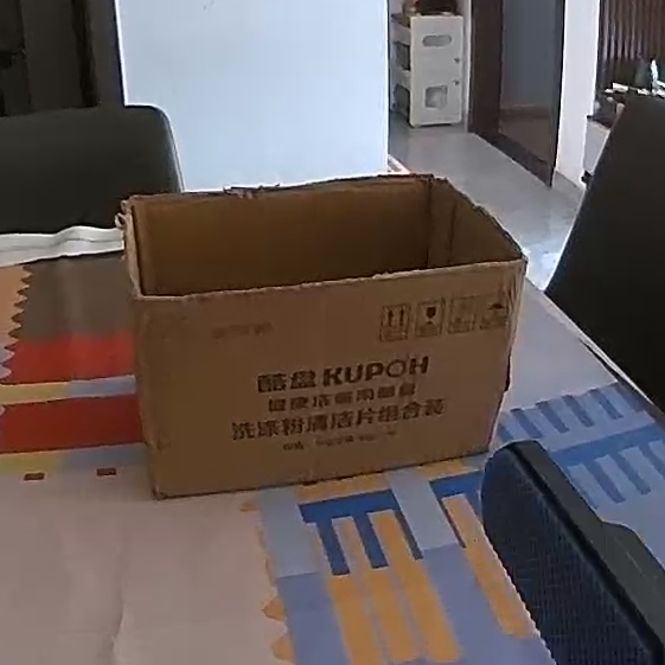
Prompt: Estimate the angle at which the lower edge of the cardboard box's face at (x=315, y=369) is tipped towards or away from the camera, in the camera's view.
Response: away by 37 degrees

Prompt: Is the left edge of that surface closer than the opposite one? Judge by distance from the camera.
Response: yes

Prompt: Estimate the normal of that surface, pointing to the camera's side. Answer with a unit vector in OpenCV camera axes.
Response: (0.24, 0.54, -0.81)

